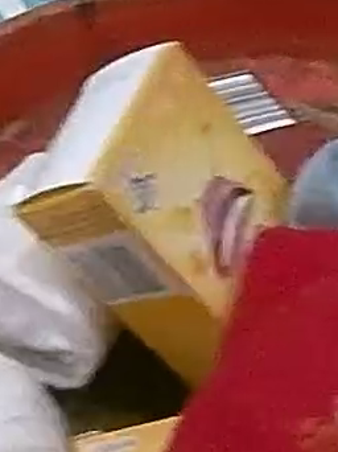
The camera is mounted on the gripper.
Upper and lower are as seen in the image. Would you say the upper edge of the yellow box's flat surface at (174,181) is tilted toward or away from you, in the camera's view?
Away
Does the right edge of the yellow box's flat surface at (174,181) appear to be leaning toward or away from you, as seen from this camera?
Away
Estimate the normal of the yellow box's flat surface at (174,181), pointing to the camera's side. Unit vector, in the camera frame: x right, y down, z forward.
(0.64, -0.22, -0.74)
